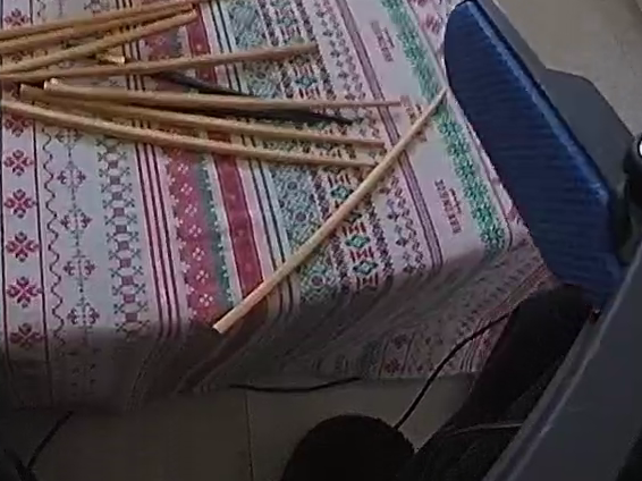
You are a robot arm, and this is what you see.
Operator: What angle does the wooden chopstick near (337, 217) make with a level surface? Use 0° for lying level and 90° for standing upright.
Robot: 1°
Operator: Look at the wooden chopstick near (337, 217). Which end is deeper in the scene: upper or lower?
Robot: the upper end
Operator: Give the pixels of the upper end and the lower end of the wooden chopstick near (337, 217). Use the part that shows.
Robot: (446, 91) and (217, 333)
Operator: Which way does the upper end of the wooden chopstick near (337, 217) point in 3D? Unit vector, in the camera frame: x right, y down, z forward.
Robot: (0.59, -0.66, 0.47)
